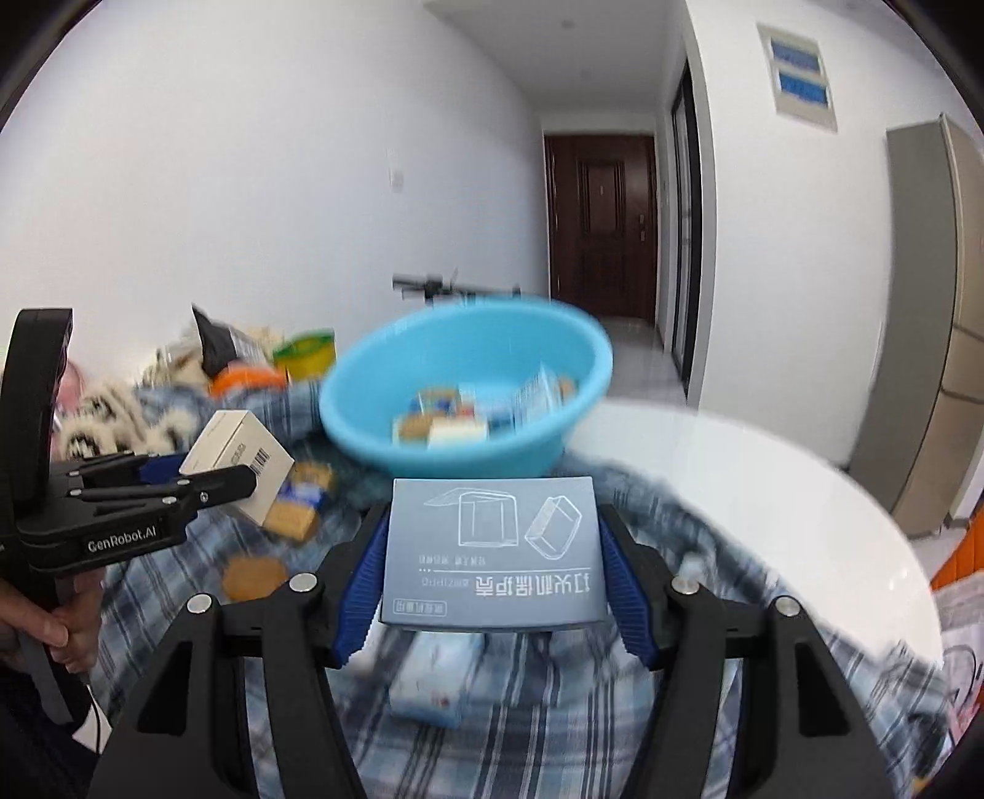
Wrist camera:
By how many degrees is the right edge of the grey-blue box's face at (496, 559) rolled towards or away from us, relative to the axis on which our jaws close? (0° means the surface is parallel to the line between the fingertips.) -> 0 degrees
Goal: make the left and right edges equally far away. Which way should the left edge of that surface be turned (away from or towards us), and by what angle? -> turn it 1 degree away from us
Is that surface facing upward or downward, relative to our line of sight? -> upward
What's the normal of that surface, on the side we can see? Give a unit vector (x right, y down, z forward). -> x=0.01, y=-0.58, z=-0.81
